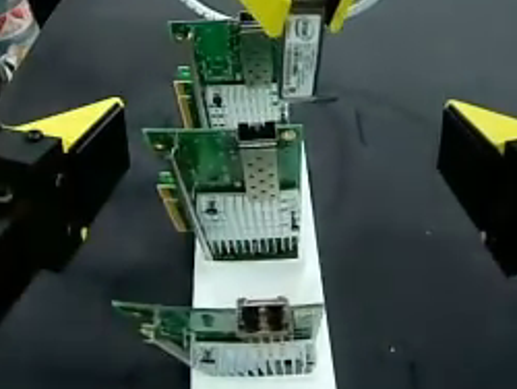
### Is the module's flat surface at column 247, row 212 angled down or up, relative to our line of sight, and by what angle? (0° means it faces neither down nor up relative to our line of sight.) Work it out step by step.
Normal (right, down, forward): [0.03, 0.87, -0.50]
Result: down by 63°

